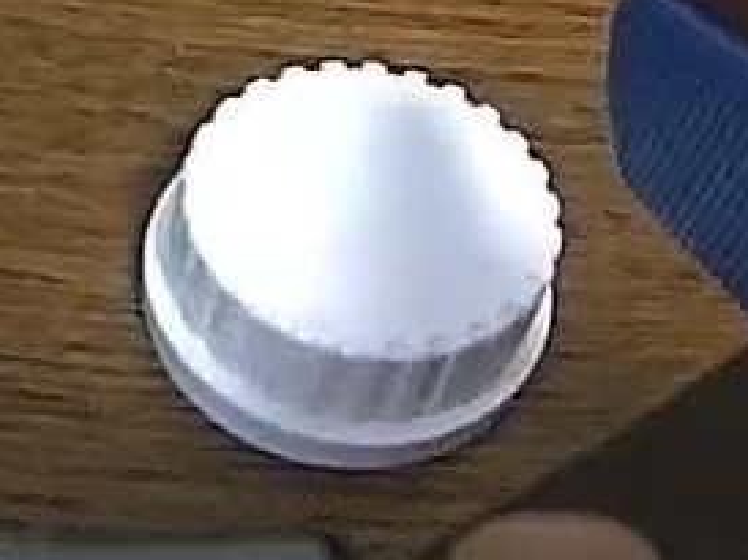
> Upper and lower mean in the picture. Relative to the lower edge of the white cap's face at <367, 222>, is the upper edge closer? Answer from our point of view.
No.
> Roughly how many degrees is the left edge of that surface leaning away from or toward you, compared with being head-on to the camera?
14° toward.
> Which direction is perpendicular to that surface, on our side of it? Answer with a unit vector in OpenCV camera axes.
[0.20, -0.56, -0.80]
